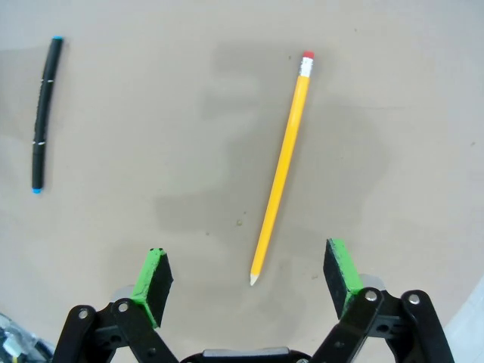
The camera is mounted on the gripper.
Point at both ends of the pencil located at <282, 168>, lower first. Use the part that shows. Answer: <251, 285> and <309, 51>
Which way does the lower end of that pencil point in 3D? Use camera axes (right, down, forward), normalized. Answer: [-0.19, 0.93, 0.32]
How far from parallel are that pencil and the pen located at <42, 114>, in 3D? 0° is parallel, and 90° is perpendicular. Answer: 6 degrees
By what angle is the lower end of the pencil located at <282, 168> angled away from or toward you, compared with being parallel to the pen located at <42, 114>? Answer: 3 degrees away
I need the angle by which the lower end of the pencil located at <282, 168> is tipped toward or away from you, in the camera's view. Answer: 18 degrees away
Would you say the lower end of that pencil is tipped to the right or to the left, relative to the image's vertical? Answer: Left
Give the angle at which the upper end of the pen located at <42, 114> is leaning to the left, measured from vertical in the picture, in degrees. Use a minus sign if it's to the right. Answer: -8
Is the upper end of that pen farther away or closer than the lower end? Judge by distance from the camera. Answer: Closer
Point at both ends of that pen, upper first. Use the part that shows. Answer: <58, 36> and <37, 193>
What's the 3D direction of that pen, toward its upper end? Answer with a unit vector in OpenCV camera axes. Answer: [0.30, -0.91, -0.30]
